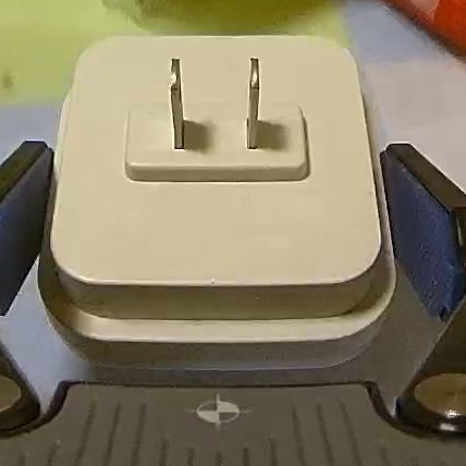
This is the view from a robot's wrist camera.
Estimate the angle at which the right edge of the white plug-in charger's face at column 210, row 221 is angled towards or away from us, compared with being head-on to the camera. 2 deg towards us
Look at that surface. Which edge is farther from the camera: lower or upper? the upper edge
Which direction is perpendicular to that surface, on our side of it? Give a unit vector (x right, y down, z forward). [-0.01, -0.55, -0.84]
